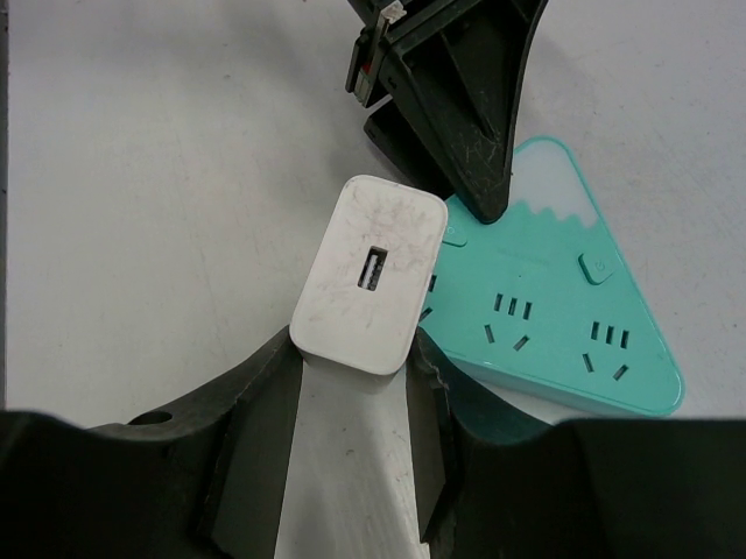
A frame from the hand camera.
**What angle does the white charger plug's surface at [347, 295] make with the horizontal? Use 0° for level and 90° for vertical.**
11 degrees

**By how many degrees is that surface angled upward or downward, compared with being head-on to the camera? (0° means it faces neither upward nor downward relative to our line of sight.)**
16 degrees upward

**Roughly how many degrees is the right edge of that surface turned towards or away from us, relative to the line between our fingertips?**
2 degrees away from us

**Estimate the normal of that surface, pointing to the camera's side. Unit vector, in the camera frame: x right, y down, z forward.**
x=0.03, y=-0.31, z=-0.95

